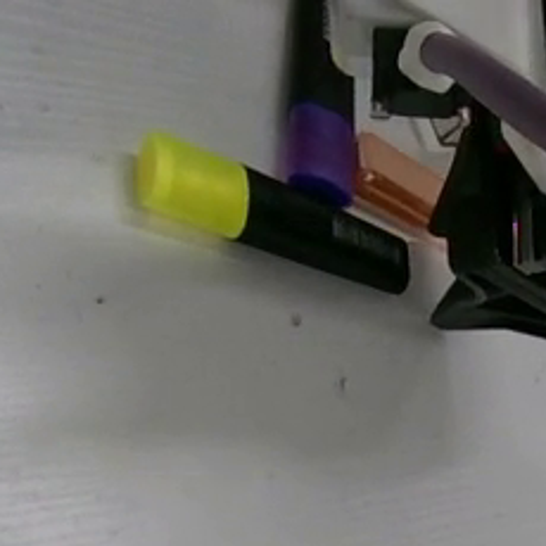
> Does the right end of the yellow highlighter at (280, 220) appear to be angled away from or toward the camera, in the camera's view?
Away
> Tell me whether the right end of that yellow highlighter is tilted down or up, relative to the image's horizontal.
Down
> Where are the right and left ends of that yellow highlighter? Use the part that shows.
(411, 272) and (138, 163)
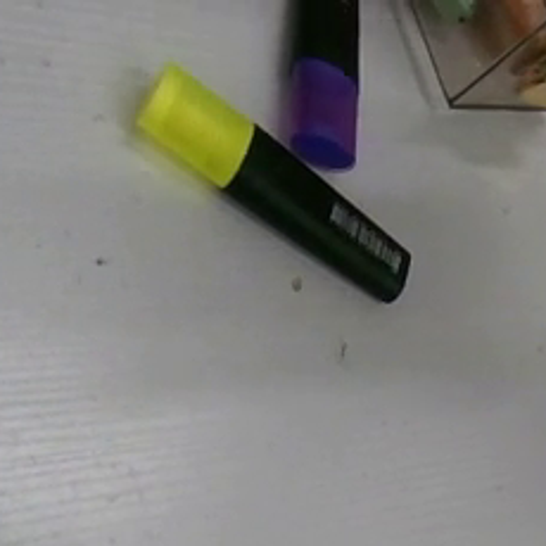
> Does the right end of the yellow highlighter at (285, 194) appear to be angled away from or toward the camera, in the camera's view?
Away
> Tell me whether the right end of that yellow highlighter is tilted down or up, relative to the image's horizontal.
Down
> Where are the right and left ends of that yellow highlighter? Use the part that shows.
(407, 283) and (150, 95)
